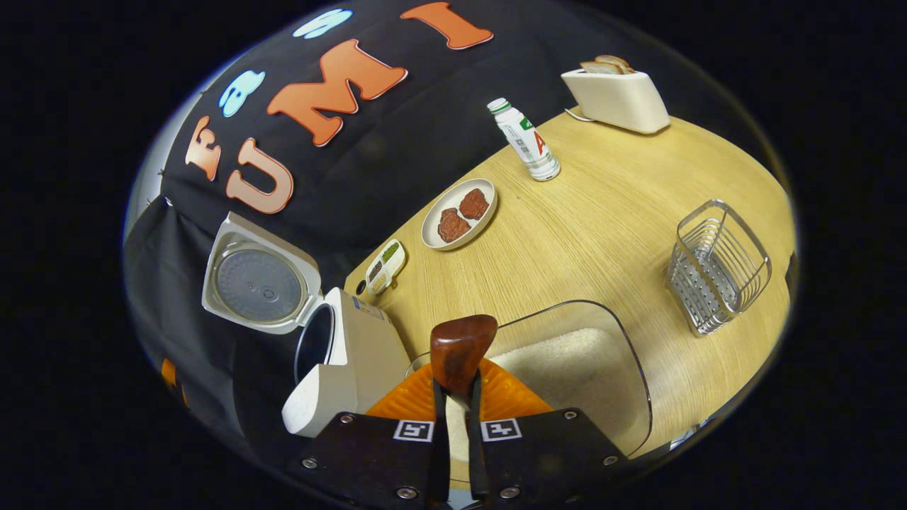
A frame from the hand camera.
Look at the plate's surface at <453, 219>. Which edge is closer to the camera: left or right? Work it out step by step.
Normal (right, down, forward): x=-0.65, y=-0.46, z=-0.61
Result: Right.
